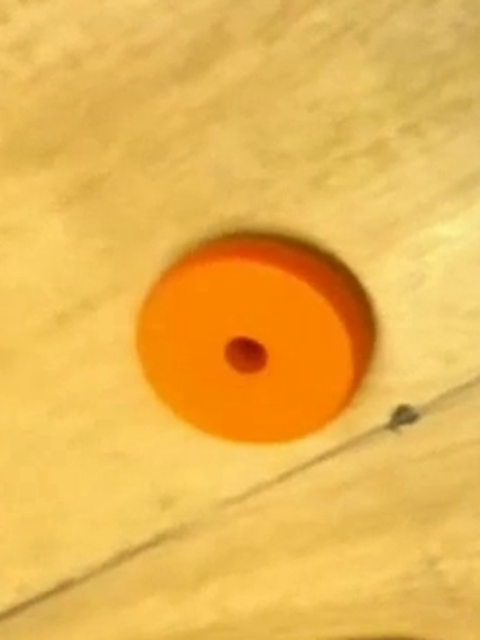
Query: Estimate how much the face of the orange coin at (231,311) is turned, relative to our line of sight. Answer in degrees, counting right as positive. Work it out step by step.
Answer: Normal (right, down, forward): (-0.35, 0.41, -0.84)
Result: -23
